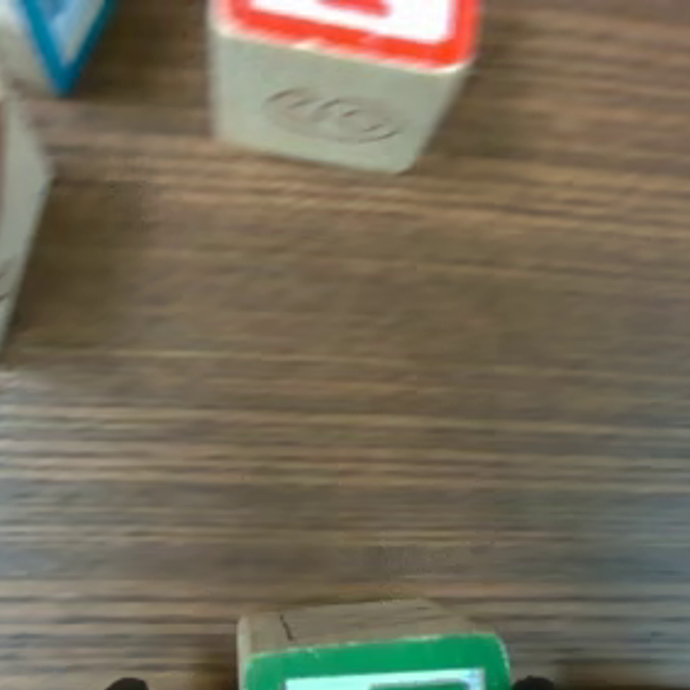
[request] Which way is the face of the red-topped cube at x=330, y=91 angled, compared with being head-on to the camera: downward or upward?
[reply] Downward
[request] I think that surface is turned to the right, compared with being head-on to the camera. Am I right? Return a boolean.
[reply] False
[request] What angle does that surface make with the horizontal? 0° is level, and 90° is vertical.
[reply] 90°
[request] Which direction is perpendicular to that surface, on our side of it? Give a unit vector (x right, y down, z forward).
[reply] [-0.15, 0.96, -0.22]
